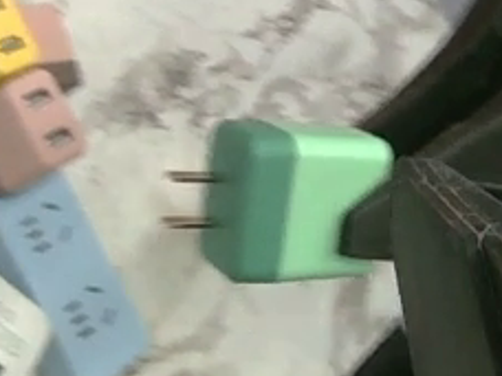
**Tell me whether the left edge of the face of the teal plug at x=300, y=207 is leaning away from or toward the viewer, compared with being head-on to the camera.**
Toward the viewer

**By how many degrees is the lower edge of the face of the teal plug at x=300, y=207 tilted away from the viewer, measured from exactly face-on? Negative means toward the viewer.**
18

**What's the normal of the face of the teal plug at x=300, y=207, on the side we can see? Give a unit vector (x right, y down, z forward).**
[0.44, 0.25, -0.86]

